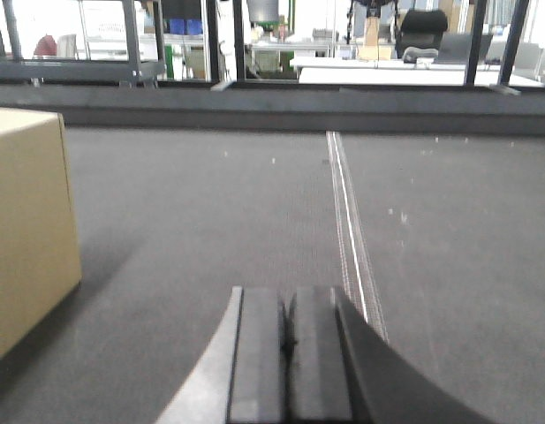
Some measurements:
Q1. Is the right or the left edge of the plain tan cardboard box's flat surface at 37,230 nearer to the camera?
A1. the left edge

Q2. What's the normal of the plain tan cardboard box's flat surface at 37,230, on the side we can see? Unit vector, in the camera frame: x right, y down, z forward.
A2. x=0.99, y=0.07, z=-0.13

